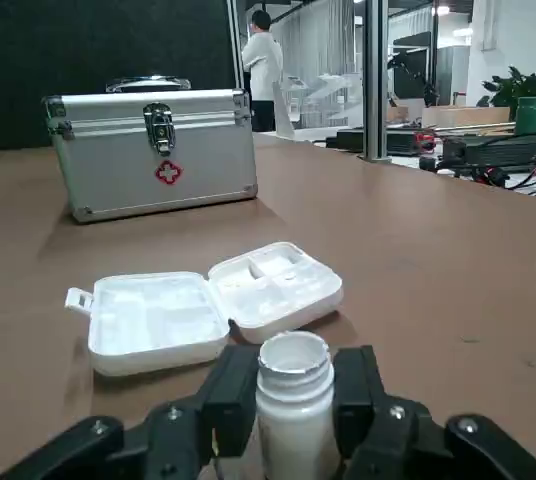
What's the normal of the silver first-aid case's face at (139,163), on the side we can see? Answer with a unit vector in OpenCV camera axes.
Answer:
x=0.30, y=0.30, z=-0.90
